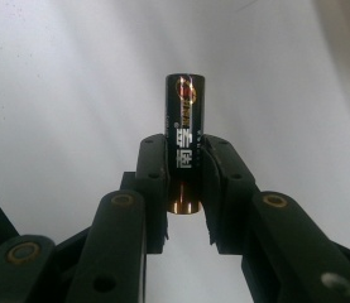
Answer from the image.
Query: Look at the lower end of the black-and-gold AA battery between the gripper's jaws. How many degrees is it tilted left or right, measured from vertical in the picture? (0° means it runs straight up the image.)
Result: right by 1 degree
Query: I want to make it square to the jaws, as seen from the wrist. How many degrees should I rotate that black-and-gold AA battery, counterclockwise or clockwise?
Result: turn it clockwise by 2 degrees
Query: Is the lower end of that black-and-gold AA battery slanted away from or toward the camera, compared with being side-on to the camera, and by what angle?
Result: away from the camera by 6 degrees
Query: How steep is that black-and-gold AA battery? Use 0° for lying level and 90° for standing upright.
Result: 3 degrees
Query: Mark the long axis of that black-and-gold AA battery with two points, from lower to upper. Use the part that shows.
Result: <186, 212> and <184, 73>
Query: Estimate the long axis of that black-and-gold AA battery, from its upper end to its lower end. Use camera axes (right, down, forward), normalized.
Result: (0.02, 0.99, 0.13)
